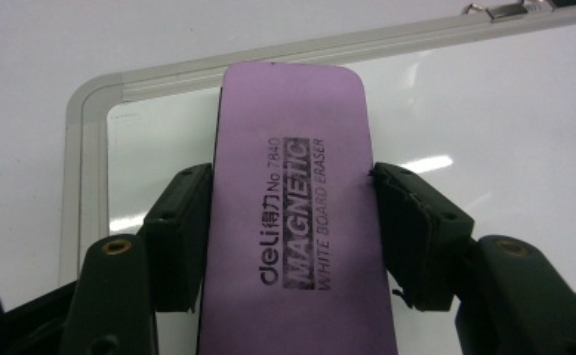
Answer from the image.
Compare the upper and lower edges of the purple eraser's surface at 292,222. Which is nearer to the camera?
Lower.

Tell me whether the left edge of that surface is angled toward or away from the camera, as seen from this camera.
Toward.

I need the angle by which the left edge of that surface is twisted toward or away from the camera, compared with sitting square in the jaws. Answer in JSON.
{"direction": "toward", "degrees": 3}

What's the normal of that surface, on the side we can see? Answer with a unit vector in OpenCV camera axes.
x=0.13, y=-0.40, z=-0.91

